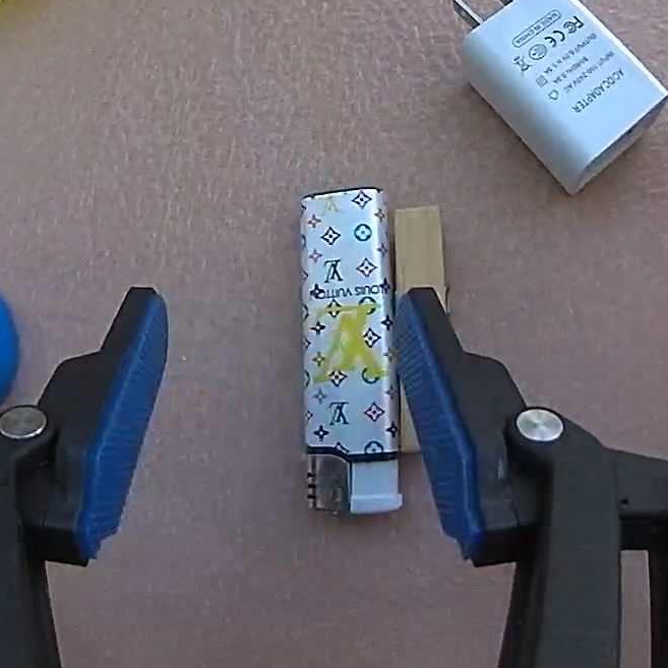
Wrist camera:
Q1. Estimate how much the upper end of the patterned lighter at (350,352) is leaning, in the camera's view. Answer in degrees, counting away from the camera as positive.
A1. 4

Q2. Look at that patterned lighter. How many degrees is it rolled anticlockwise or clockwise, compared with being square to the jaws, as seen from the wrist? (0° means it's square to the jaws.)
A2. anticlockwise by 1 deg

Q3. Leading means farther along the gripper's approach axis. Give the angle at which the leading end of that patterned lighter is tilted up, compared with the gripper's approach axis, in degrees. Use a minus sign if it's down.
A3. 52

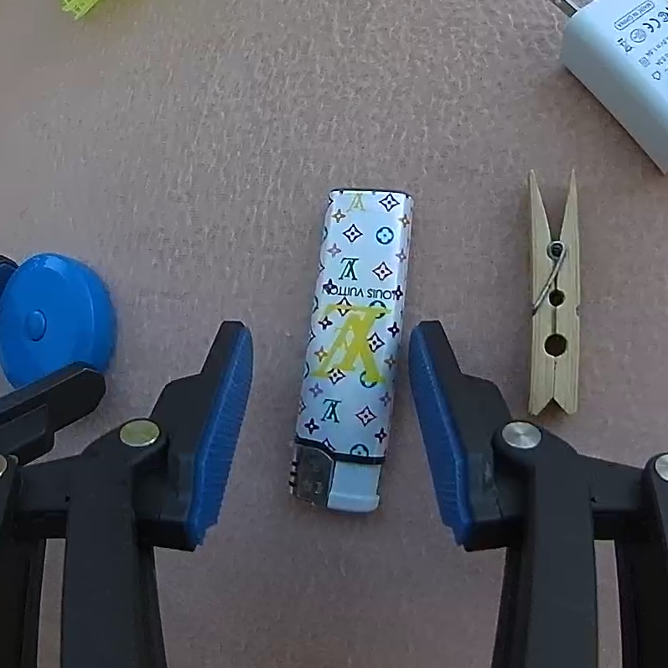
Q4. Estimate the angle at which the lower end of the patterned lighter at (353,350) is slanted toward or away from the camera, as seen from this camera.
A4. toward by 1 deg

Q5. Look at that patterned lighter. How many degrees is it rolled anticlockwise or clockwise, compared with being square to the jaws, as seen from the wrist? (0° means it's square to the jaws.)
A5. clockwise by 9 deg

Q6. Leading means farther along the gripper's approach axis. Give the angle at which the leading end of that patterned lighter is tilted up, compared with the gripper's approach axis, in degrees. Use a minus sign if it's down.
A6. 58

